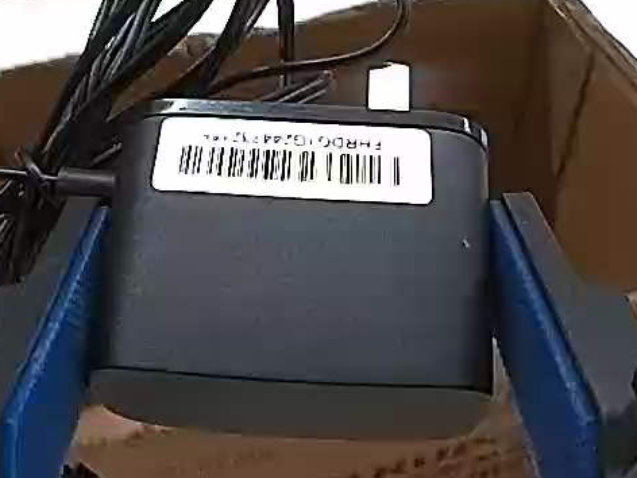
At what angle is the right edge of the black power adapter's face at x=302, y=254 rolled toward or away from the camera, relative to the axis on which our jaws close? away by 2°
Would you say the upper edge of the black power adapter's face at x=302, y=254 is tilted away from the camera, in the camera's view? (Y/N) Y
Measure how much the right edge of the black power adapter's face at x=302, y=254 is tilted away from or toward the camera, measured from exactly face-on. away by 3°
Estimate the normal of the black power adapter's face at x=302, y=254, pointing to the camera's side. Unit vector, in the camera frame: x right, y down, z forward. [0.07, -0.27, -0.96]
